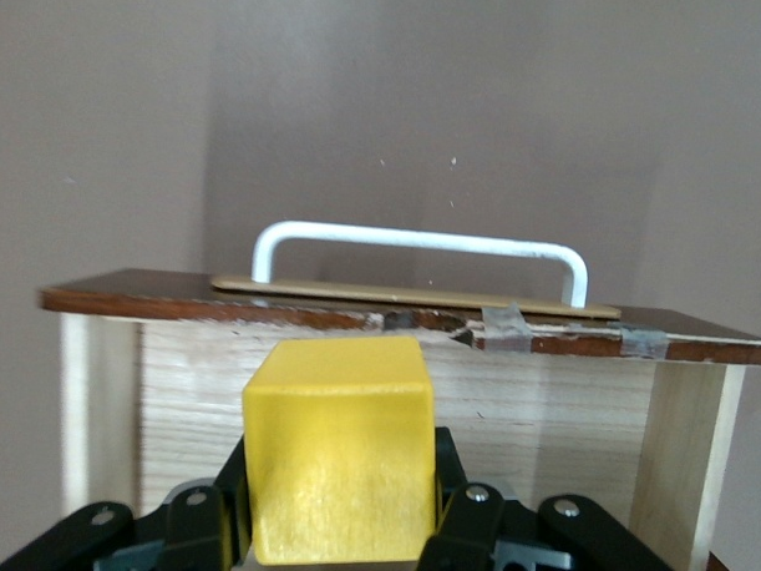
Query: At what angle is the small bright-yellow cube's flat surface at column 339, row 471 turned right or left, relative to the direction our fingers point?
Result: right by 2 degrees
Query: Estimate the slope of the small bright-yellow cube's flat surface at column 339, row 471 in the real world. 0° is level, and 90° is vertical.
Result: 6 degrees
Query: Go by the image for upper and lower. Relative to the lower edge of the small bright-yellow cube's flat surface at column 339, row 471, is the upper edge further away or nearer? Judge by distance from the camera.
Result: nearer
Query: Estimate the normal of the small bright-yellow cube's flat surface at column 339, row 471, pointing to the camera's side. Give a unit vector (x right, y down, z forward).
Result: (0.04, 0.10, -0.99)
